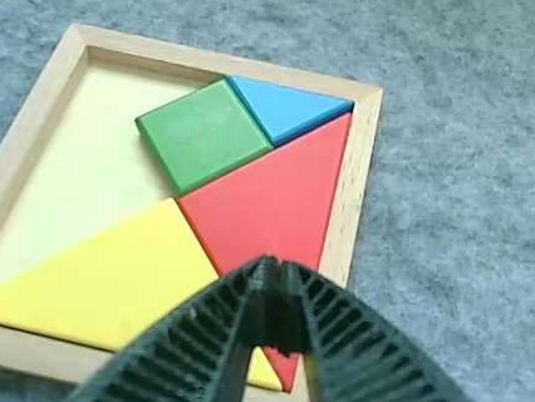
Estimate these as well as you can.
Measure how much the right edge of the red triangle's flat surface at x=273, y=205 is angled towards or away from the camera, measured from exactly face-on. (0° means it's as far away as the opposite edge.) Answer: 1° away
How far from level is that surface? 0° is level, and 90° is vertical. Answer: 1°
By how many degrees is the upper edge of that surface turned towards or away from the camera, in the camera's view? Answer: 26° away
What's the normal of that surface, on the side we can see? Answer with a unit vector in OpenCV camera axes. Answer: x=0.01, y=-0.44, z=-0.90
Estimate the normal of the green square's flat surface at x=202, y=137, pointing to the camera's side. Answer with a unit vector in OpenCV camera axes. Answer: x=0.00, y=-0.45, z=-0.89
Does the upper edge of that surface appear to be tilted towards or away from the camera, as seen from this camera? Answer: Away
